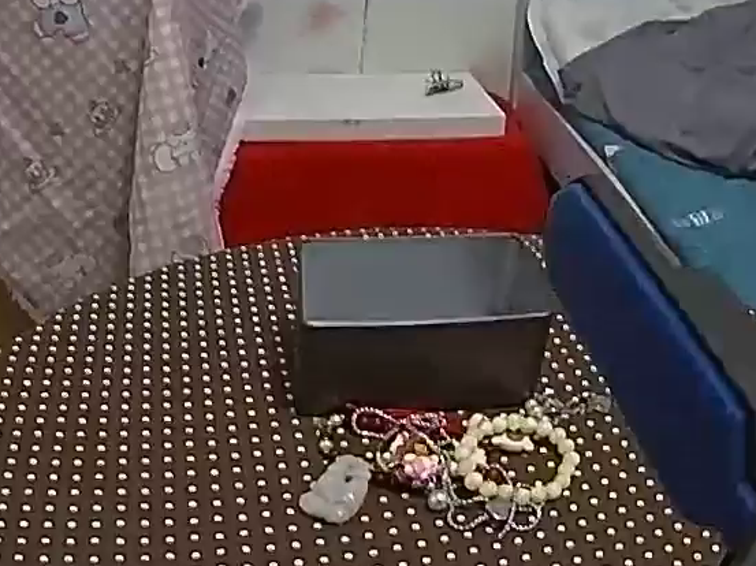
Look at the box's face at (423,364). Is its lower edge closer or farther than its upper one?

farther

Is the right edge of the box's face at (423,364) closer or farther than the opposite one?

farther

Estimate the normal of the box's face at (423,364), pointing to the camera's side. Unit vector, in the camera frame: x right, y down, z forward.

(0.11, 0.54, -0.83)

